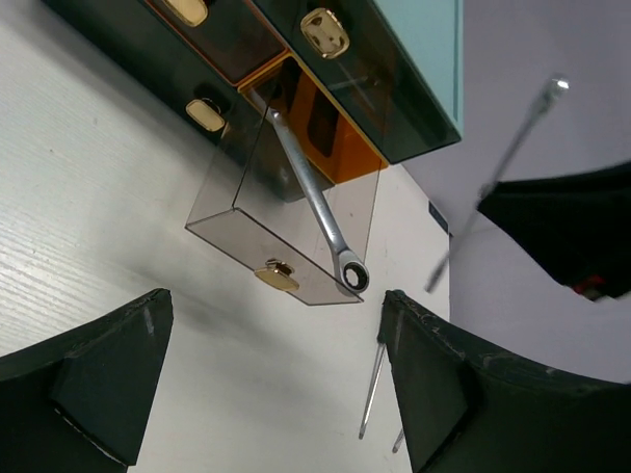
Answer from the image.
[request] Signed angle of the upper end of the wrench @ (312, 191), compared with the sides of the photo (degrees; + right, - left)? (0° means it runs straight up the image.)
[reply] -26
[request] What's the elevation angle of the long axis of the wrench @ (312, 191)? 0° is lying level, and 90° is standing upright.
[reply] 14 degrees
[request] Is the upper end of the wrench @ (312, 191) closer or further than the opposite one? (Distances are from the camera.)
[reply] Further
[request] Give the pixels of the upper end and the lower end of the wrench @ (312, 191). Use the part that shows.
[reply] (261, 85) and (360, 292)
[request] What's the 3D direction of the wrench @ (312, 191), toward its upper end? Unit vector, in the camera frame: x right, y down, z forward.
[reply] [-0.42, -0.89, 0.17]
